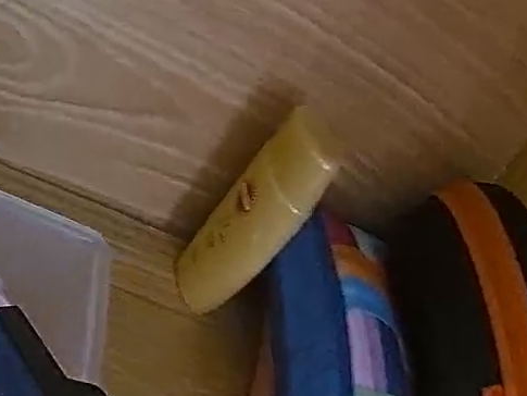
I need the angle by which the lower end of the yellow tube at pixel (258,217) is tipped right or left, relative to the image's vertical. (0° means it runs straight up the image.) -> 37 deg left
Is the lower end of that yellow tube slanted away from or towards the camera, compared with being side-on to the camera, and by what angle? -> 29 deg away from the camera
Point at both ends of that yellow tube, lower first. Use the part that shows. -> (185,307) and (323,121)
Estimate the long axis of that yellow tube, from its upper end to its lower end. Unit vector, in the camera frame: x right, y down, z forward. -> x=-0.56, y=0.70, z=0.44
